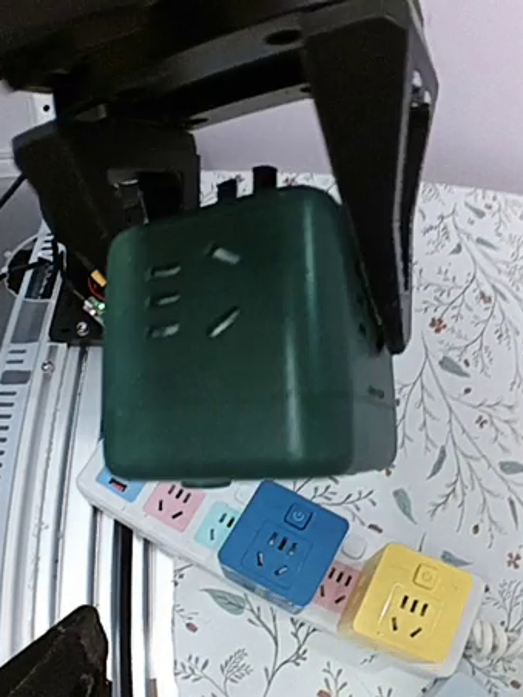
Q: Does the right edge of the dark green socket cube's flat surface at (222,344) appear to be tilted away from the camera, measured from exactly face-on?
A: no
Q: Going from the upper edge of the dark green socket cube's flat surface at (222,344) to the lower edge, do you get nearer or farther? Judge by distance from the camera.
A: nearer
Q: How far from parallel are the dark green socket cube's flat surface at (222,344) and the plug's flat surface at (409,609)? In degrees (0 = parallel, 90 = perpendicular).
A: 32 degrees
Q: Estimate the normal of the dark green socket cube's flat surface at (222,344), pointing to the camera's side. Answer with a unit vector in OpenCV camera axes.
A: [-0.41, -0.21, -0.89]
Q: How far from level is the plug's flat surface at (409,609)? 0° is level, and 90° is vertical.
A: 3 degrees
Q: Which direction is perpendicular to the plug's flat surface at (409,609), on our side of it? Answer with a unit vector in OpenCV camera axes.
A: [0.03, -0.53, -0.84]
